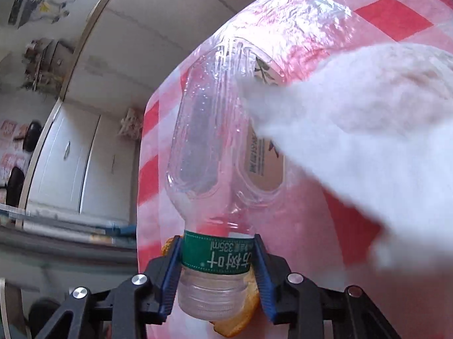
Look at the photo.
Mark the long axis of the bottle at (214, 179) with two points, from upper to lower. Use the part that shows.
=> (214, 37) and (215, 321)
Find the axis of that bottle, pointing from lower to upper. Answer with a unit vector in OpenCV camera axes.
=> (-0.01, -0.98, 0.17)
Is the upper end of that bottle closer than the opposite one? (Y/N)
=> N
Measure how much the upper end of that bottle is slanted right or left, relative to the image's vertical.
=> 0 degrees
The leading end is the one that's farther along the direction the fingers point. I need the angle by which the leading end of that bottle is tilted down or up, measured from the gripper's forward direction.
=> up by 71 degrees
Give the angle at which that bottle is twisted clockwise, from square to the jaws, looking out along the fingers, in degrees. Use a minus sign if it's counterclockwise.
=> -1
